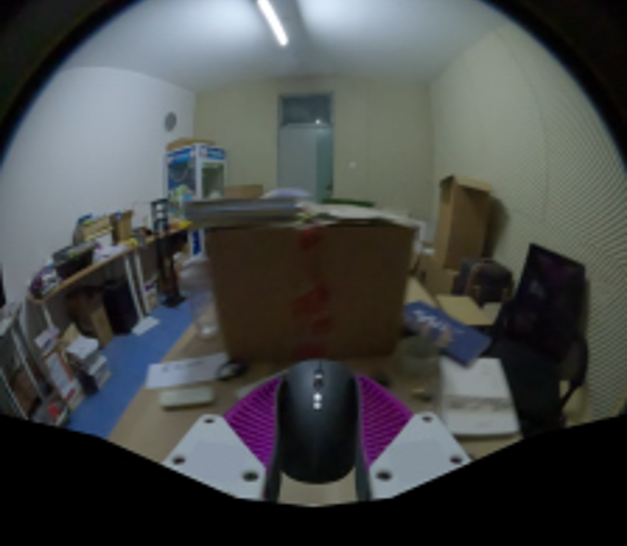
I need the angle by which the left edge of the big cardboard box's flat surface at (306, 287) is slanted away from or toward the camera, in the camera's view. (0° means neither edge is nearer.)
toward by 2°
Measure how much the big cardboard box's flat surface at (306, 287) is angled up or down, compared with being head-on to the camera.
down by 23°
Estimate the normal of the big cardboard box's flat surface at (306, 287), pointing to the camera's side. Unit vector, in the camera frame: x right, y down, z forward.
x=0.06, y=0.34, z=-0.94
